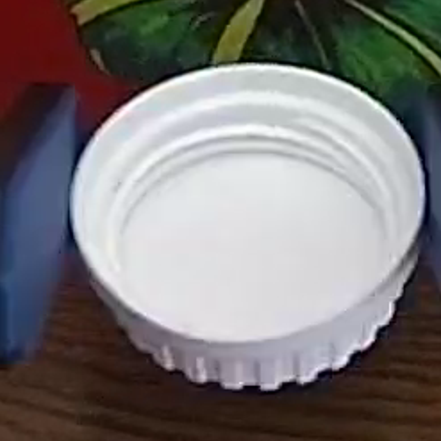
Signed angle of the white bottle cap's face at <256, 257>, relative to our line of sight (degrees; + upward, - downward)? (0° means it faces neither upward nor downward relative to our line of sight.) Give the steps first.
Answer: Normal (right, down, forward): [-0.07, -0.54, -0.84]
Result: 31
